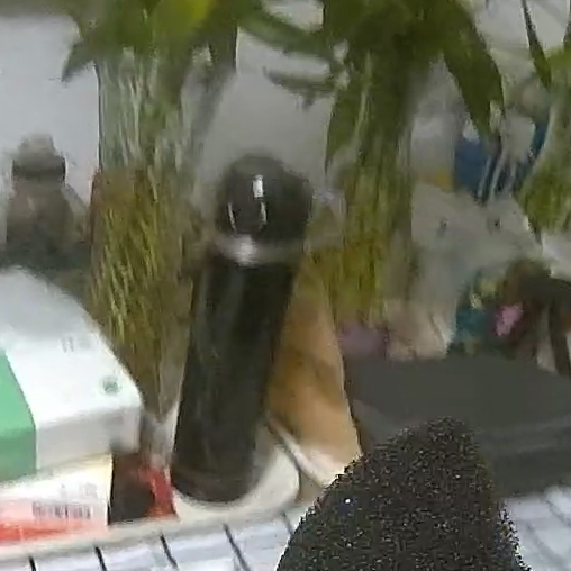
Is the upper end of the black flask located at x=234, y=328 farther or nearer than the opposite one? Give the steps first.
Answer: Ends: upper x=269, y=157; lower x=206, y=502
Axis, lower to upper (right, down, forward): [0.19, -0.92, -0.33]
Result: Nearer.
